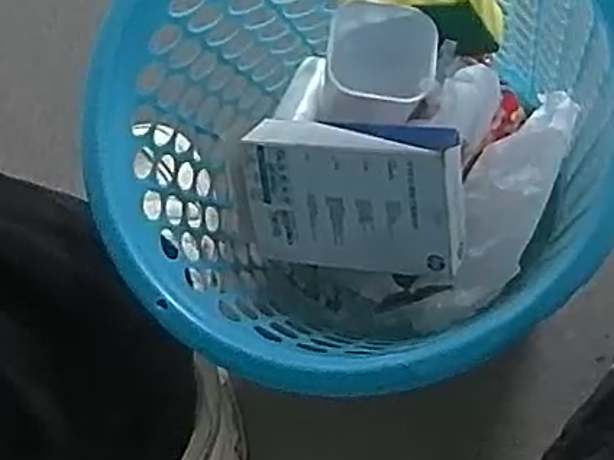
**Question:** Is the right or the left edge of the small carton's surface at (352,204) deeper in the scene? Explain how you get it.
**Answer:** Normal (right, down, forward): x=-0.41, y=0.43, z=-0.80
Result: left

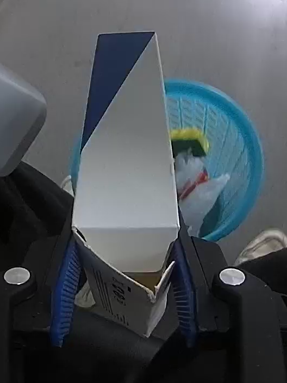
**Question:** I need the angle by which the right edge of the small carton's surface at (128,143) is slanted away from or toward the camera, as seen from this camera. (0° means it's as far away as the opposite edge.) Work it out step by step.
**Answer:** Normal (right, down, forward): x=-0.06, y=-0.49, z=-0.87
Result: toward by 7°

